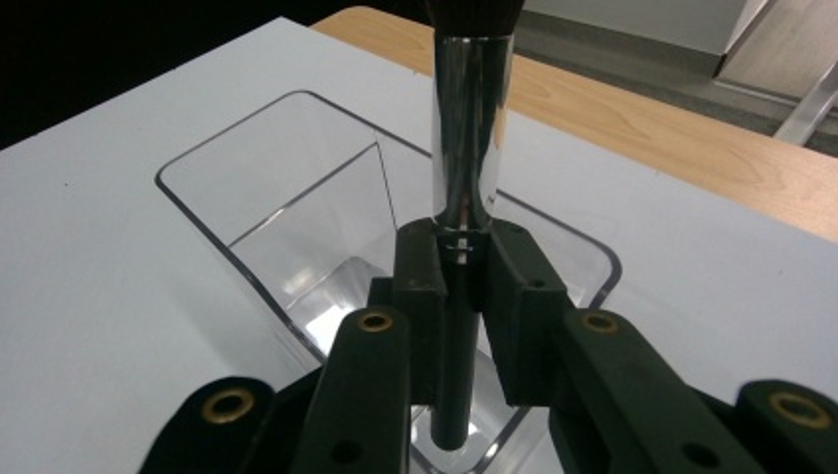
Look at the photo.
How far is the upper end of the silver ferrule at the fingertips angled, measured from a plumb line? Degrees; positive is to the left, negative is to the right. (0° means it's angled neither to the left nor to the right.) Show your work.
Ends: upper (475, 35); lower (462, 232)
Axis, lower to upper (right, down, forward): x=0.00, y=-0.85, z=-0.52
Up: x=-0.10, y=-0.63, z=-0.77
Result: -5
